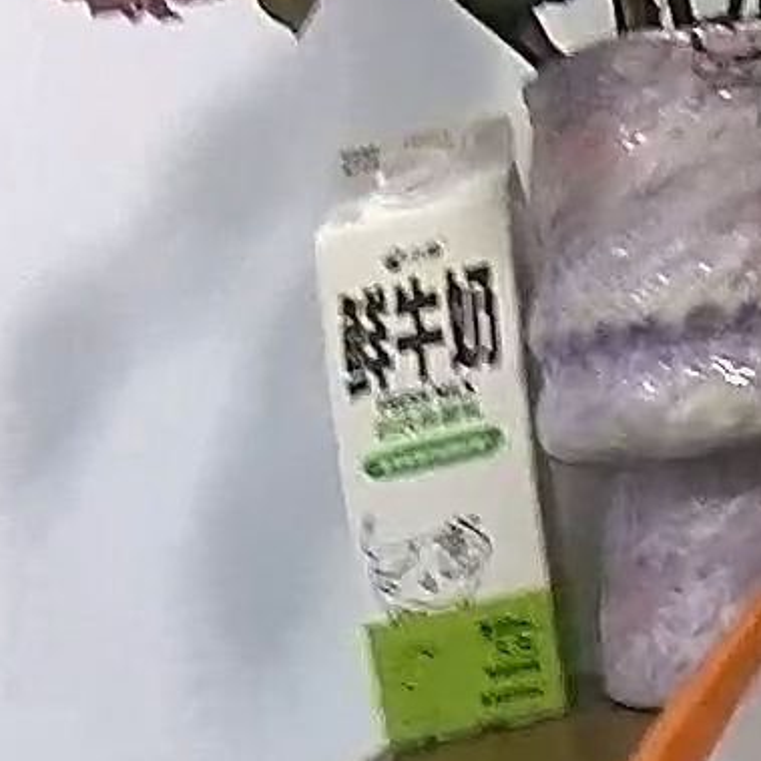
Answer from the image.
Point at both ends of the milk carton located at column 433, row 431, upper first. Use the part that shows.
column 416, row 131 and column 472, row 733
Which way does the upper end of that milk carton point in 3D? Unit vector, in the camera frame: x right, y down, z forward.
[-0.15, -0.99, 0.02]
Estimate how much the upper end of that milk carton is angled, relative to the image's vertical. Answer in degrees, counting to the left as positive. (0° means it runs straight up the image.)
5
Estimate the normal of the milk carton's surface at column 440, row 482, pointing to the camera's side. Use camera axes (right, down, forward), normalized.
[-0.21, 0.02, -0.98]
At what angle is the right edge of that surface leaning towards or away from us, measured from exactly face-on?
Towards us by 10 deg.
